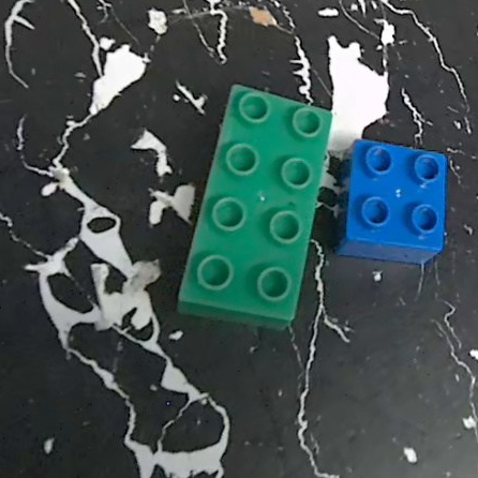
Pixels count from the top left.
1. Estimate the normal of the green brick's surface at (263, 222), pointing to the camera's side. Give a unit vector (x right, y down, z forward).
x=0.08, y=-0.25, z=-0.96
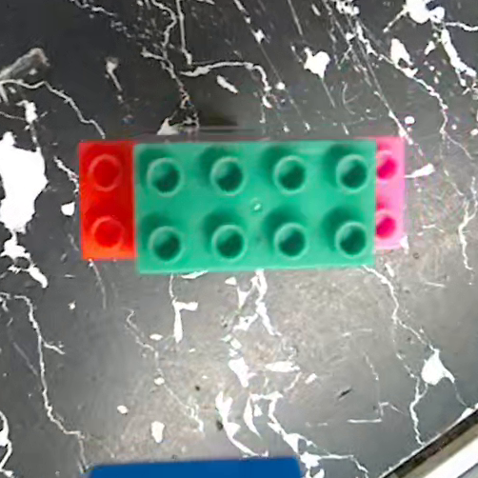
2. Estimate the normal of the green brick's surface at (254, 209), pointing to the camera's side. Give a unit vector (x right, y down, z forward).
x=0.13, y=0.13, z=-0.98
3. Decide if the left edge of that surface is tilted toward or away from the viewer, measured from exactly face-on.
Toward the viewer.
